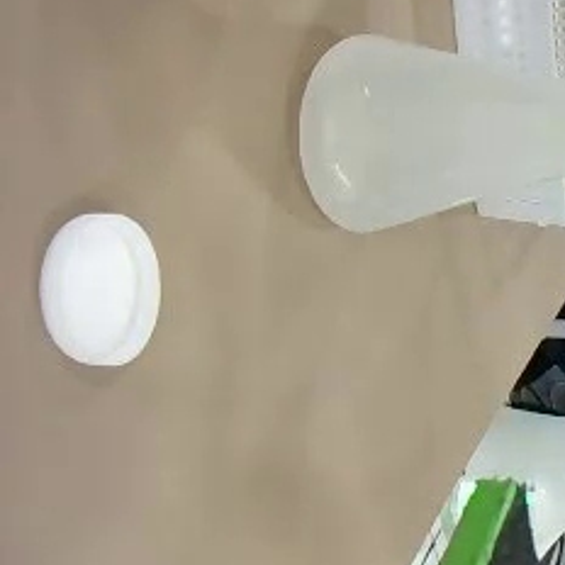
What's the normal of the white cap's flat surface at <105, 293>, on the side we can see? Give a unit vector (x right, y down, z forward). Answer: [0.80, 0.01, -0.59]
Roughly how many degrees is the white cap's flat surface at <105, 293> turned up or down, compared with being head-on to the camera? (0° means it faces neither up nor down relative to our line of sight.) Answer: down by 2°
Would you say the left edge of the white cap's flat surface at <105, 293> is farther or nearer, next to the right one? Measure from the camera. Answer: nearer
